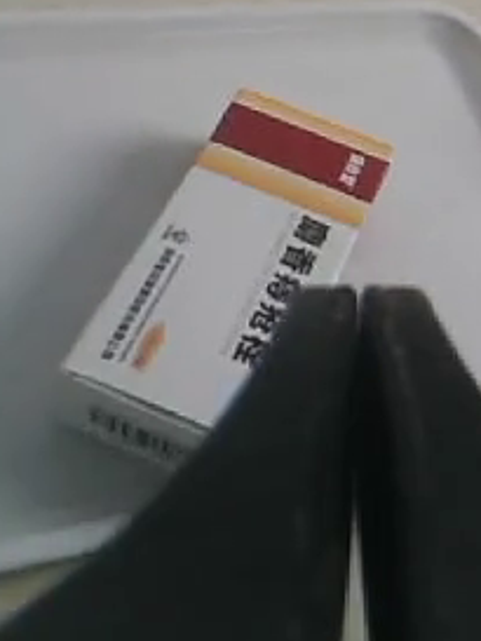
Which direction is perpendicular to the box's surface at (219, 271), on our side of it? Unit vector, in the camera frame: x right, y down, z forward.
(0.10, -0.47, -0.88)
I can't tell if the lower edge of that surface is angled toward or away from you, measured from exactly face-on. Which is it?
toward me
